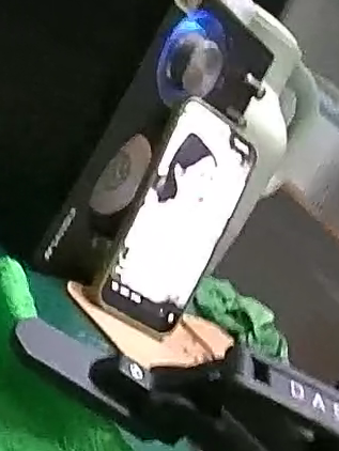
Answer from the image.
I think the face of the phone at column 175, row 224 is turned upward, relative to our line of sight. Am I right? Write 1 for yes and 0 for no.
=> 0
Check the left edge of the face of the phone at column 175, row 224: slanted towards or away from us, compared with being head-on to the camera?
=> towards
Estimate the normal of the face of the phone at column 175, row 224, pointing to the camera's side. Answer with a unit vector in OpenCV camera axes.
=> (0.58, 0.30, -0.76)
